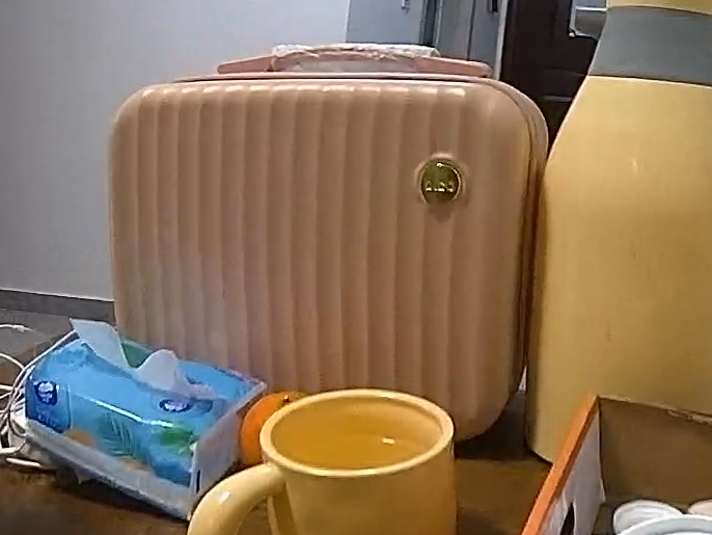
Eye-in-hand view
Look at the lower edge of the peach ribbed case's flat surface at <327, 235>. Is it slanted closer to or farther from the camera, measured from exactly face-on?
farther from the camera
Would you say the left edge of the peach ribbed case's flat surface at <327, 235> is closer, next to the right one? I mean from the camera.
no
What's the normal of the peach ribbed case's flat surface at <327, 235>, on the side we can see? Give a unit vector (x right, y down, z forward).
x=-0.34, y=0.21, z=-0.92
